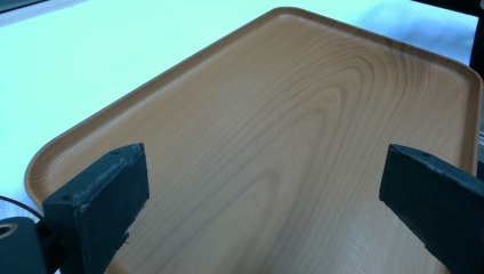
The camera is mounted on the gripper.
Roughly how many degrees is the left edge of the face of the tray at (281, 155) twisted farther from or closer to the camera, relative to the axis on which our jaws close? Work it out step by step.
Normal (right, down, forward): [0.05, -0.65, -0.76]
Line between the fingertips: [1.00, 0.00, 0.00]
Result: Closer by 3 degrees.
